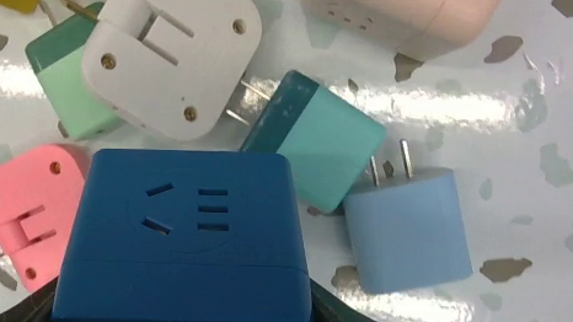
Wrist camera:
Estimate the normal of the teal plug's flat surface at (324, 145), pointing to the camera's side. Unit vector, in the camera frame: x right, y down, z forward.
x=0.01, y=0.11, z=-0.99
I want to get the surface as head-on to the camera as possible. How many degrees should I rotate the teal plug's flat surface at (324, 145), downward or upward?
Turn it up by 5°
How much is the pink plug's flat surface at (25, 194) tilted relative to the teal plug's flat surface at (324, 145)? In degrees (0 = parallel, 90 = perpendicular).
2°
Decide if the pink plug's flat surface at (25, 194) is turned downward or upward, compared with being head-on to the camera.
Down
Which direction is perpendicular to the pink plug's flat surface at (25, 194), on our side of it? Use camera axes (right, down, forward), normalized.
x=-0.01, y=0.08, z=-1.00
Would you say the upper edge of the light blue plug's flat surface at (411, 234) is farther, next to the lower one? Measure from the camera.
No
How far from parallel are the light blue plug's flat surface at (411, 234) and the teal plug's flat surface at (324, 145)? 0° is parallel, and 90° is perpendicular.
3°
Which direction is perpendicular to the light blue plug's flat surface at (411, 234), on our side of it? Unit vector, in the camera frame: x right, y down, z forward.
x=-0.02, y=0.08, z=-1.00
